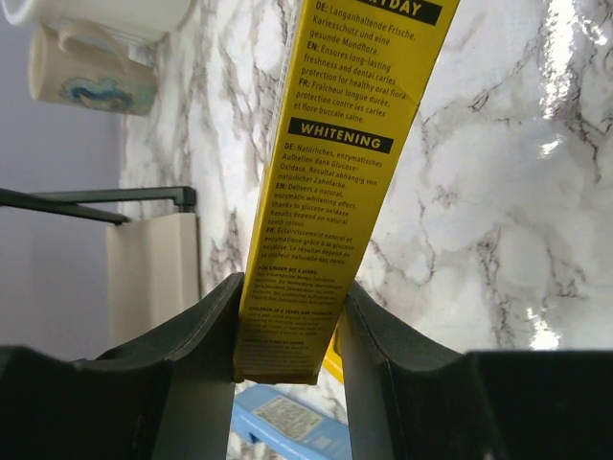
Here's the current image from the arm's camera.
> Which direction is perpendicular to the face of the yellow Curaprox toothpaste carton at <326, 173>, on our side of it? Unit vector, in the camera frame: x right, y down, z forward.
[0.17, 0.46, -0.87]
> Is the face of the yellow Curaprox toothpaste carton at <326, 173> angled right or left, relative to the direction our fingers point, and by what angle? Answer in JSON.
{"direction": "right", "degrees": 11}
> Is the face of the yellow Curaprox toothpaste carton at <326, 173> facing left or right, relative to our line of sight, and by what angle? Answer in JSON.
{"direction": "right", "degrees": 13}
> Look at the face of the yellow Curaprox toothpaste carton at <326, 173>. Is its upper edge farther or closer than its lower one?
Closer.
